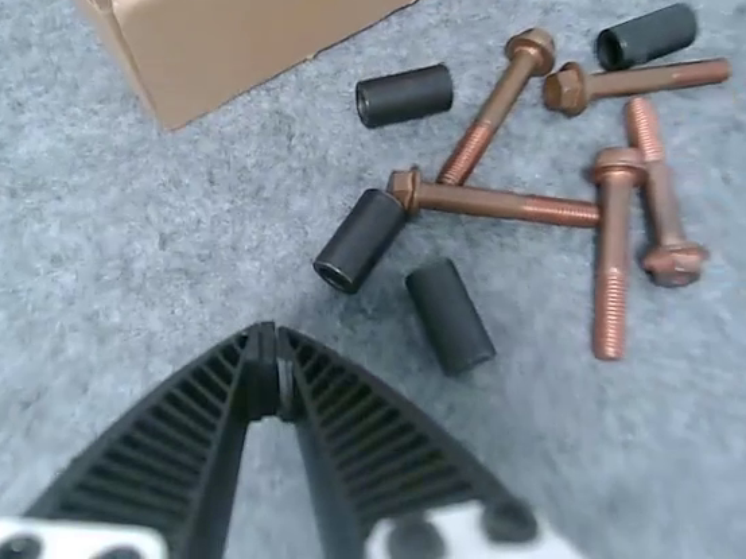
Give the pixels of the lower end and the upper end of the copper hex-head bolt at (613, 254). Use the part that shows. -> (608, 360) and (619, 148)
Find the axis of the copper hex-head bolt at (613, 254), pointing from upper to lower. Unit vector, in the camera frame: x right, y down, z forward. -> x=-0.16, y=0.96, z=-0.23
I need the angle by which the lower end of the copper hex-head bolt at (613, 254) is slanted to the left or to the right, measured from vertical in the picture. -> 3 degrees left.
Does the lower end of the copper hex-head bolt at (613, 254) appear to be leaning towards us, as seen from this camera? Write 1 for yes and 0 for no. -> 1
